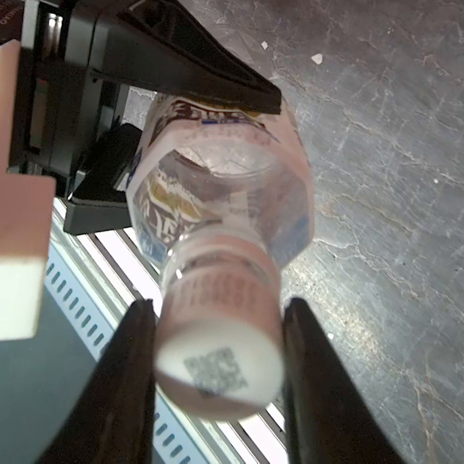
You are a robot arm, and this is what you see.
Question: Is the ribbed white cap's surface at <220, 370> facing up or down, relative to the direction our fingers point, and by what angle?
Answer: 17° up.

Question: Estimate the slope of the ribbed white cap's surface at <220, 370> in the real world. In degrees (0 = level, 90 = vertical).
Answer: 22°.

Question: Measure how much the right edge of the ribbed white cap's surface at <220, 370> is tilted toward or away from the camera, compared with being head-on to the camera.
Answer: 3° toward the camera.

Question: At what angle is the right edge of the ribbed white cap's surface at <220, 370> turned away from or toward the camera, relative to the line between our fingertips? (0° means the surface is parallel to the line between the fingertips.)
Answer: 2° toward the camera.

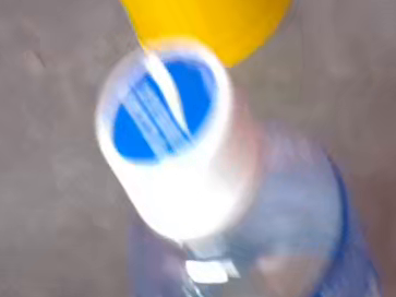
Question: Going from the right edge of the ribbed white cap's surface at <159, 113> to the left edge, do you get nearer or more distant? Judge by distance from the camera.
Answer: More distant.

